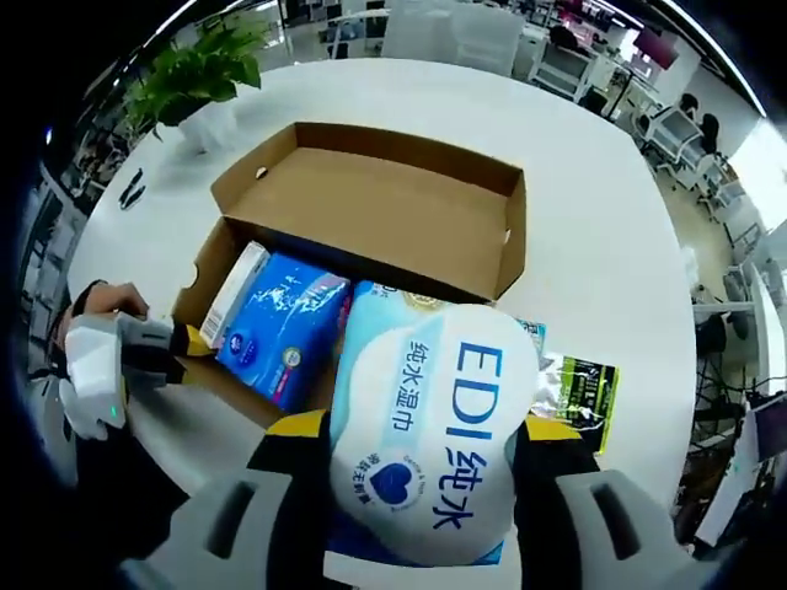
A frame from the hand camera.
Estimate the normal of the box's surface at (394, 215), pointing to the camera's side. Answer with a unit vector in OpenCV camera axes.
x=0.02, y=-0.51, z=-0.86
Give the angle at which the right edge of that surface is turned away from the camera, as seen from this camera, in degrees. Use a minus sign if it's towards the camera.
3
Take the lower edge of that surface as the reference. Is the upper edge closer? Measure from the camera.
No.
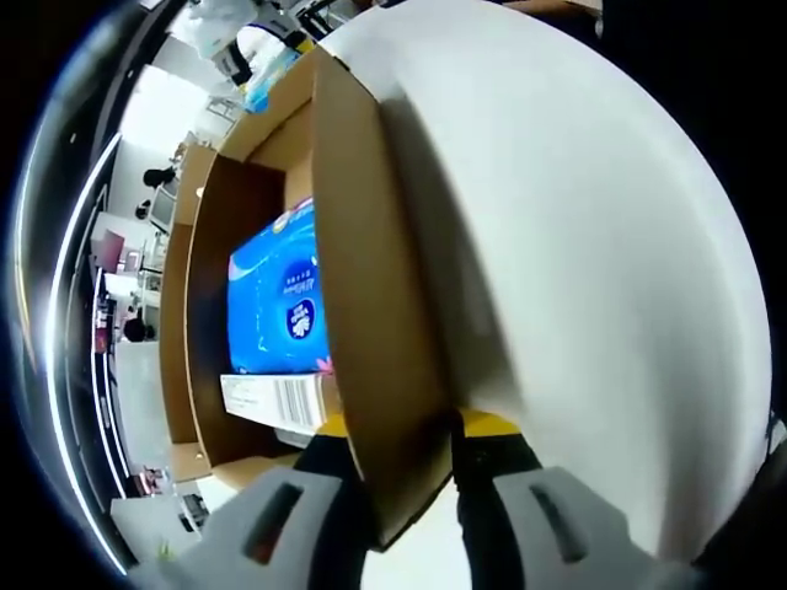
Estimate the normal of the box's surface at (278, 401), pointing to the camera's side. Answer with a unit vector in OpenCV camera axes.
x=-0.50, y=-0.09, z=-0.86
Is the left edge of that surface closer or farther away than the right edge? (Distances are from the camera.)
Farther away.
